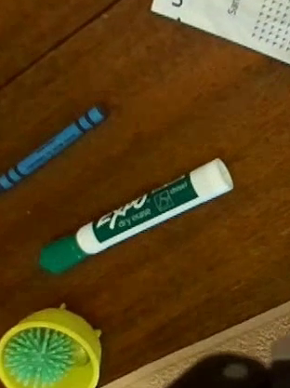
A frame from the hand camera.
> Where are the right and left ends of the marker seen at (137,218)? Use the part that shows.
(230,172) and (39,266)
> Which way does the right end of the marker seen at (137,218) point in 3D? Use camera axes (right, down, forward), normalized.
(0.82, -0.42, -0.38)
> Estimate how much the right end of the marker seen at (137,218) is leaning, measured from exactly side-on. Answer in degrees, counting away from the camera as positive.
-24
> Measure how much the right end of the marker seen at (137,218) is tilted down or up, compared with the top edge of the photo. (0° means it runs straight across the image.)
26° up.
